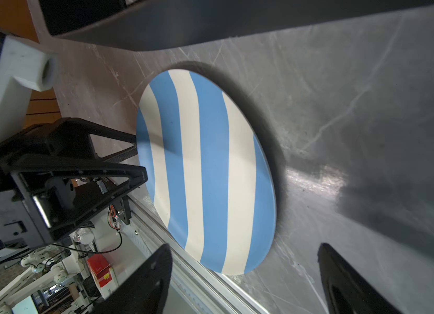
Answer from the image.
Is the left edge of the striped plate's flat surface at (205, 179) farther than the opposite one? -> Yep
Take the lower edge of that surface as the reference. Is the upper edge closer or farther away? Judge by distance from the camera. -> Closer
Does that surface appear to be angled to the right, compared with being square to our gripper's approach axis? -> Nope
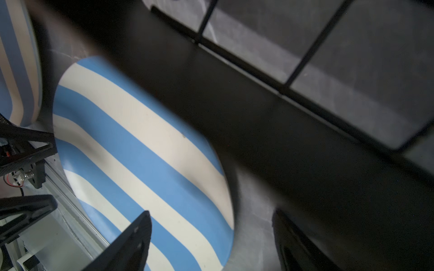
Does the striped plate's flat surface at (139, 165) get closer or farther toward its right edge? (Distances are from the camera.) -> Closer
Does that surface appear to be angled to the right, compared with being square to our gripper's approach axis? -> Nope
